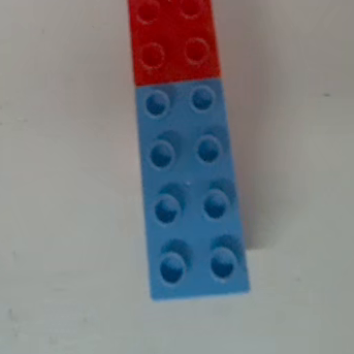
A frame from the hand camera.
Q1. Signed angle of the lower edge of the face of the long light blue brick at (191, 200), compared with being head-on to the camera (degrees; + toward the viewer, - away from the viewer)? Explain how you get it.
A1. Normal (right, down, forward): [-0.04, -0.14, -0.99]
Result: 7

